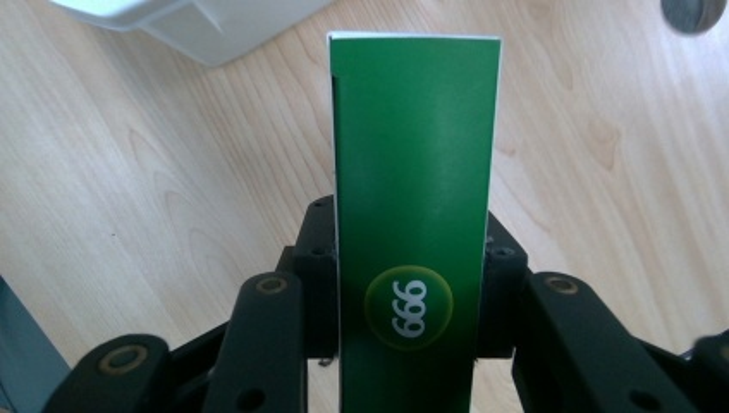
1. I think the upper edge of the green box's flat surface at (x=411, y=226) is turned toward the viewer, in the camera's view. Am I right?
Yes
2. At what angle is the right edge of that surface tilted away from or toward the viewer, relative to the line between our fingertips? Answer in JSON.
{"direction": "away", "degrees": 1}
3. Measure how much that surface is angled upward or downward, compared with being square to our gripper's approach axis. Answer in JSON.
{"direction": "up", "degrees": 4}
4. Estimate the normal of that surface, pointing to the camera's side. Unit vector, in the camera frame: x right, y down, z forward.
(0.02, 0.24, -0.97)
